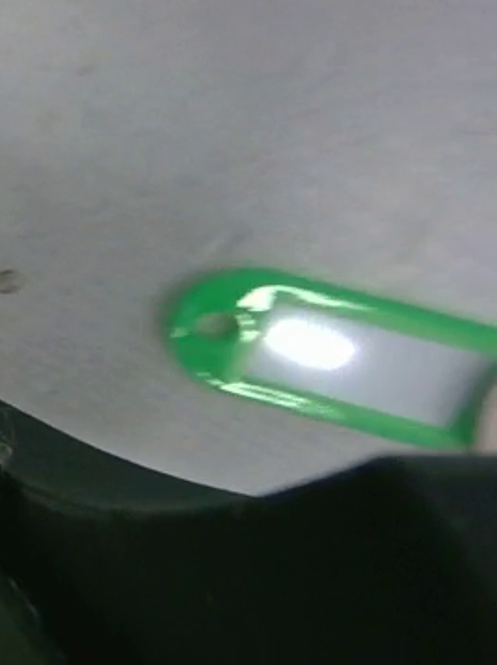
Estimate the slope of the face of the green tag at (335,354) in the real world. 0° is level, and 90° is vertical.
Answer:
2 degrees
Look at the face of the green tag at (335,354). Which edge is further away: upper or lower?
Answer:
the lower edge
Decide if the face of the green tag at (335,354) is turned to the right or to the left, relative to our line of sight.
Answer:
to the right
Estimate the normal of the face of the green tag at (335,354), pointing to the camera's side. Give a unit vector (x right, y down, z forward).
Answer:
(0.16, 0.57, -0.80)
